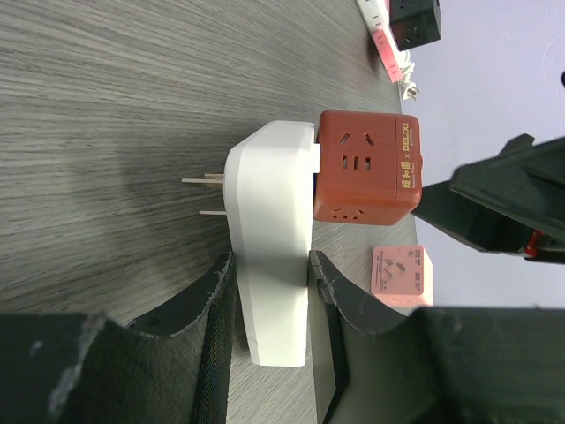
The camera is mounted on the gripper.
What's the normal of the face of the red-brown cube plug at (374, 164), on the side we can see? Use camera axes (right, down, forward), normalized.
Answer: x=0.01, y=-0.25, z=-0.97
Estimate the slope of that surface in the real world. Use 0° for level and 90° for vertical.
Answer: 57 degrees
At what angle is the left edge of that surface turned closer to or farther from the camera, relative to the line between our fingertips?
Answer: 0 degrees
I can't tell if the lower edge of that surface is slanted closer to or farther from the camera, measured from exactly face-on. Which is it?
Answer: closer to the camera
